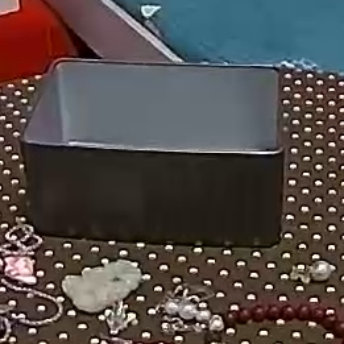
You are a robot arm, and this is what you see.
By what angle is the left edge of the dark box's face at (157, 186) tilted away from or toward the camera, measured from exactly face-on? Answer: Away by 8°.
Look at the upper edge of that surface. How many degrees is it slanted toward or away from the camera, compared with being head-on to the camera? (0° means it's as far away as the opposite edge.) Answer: Toward by 38°.
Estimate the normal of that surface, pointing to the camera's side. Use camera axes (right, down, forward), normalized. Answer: x=-0.10, y=0.60, z=-0.79
